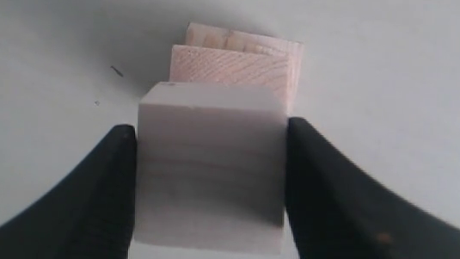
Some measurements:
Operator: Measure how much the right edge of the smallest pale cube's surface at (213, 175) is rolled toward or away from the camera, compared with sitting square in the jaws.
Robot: toward by 3 deg
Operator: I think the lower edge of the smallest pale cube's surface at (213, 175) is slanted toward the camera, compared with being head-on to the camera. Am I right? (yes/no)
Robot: no
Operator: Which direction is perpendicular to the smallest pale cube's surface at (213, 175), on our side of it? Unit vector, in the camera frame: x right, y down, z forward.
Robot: (0.03, 0.22, -0.97)
